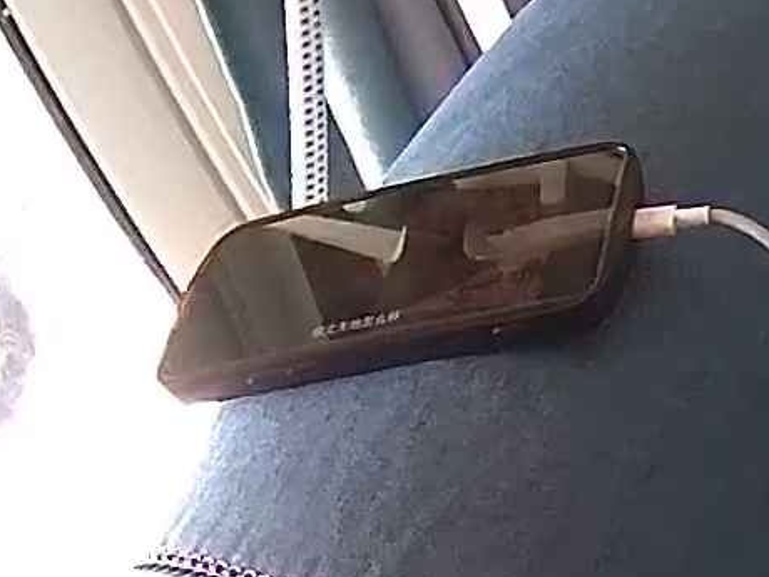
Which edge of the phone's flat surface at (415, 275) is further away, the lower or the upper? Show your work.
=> Normal (right, down, forward): (-0.40, -0.72, -0.57)
Result: upper
